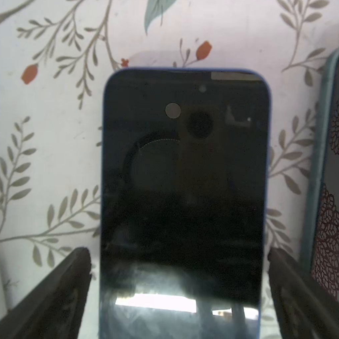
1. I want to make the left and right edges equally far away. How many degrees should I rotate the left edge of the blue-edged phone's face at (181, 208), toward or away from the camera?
Turn it 5° toward the camera
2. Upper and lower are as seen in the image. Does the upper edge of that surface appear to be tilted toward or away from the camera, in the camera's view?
Toward
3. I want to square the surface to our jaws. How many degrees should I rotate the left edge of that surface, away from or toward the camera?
Turn it 6° toward the camera
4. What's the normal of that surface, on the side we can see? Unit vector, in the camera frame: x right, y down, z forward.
(-0.13, 0.18, -0.97)
